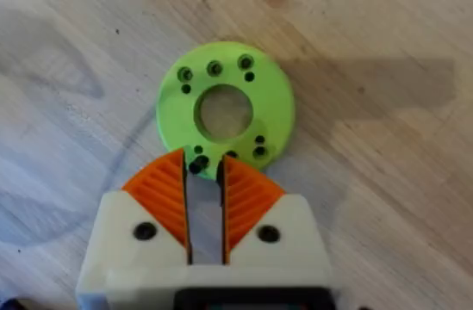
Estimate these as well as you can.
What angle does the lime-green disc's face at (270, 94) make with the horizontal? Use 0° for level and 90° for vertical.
1 degree
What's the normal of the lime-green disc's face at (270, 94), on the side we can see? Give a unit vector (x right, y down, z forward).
x=-0.03, y=0.23, z=-0.97
